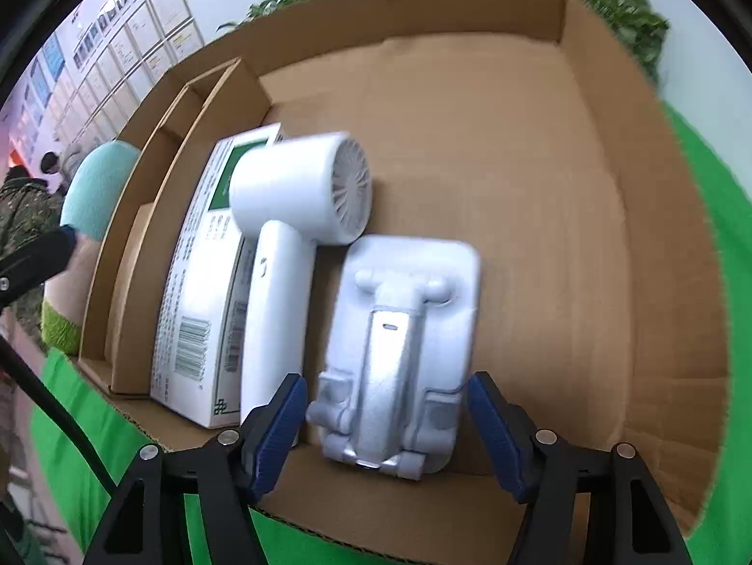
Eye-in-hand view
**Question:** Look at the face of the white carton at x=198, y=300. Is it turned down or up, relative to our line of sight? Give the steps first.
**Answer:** Normal (right, down, forward): x=-0.23, y=-0.28, z=-0.93
Result: Up

